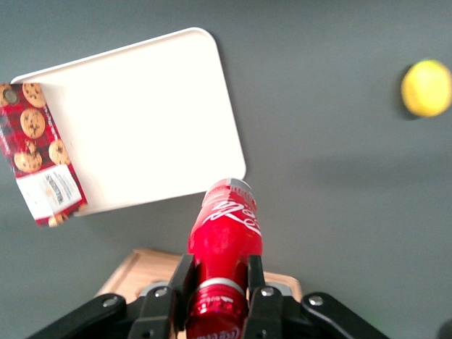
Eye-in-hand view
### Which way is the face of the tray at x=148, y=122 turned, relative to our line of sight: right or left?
left

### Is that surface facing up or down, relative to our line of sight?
down

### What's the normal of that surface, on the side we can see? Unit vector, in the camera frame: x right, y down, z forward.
[-0.09, 0.29, -0.95]

